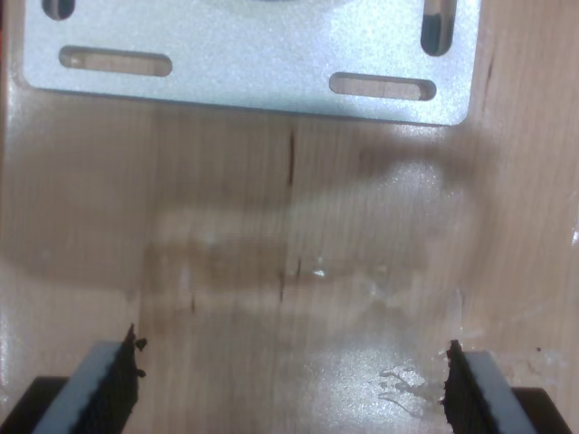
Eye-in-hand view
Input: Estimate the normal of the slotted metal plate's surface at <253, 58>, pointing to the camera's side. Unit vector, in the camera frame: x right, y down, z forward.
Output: x=0.03, y=0.18, z=-0.98
